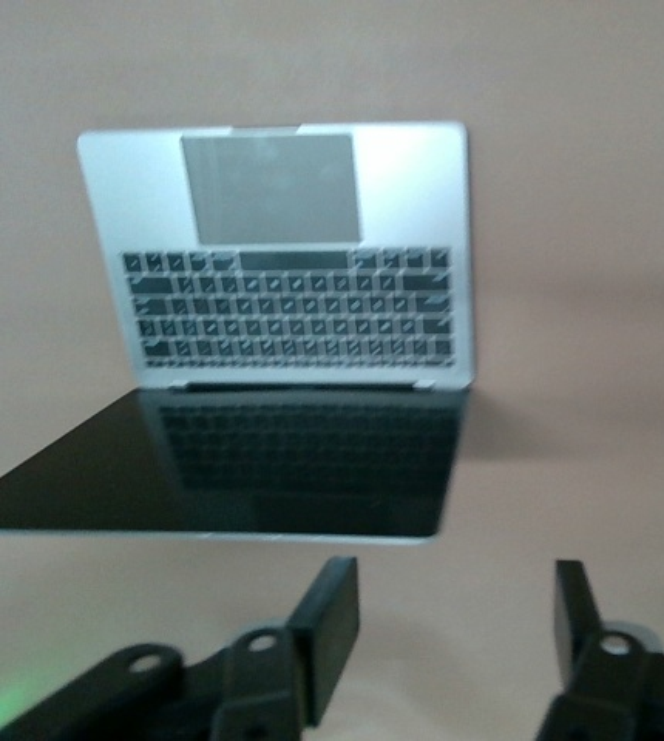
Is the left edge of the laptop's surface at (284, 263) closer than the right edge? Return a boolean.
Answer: False
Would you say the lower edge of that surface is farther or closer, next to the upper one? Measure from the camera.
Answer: Farther
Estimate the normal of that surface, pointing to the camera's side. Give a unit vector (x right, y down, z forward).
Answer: [-0.29, 0.34, -0.89]
